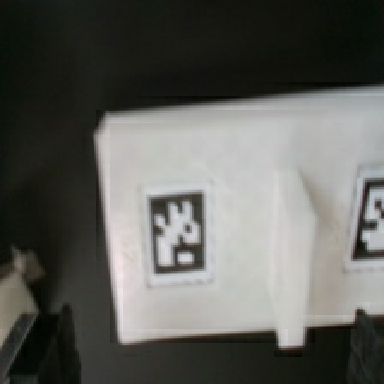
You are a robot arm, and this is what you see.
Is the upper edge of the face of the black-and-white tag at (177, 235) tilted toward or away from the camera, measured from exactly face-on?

Toward the camera.

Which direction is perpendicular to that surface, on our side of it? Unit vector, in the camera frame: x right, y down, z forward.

(-0.01, 0.45, -0.89)

